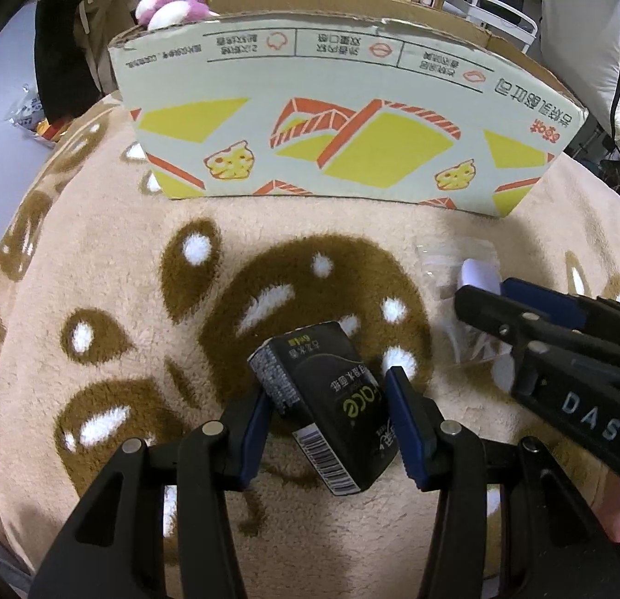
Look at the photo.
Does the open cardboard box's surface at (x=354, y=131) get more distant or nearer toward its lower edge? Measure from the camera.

More distant

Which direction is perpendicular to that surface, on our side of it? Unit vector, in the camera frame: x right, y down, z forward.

[0.01, 0.94, -0.35]

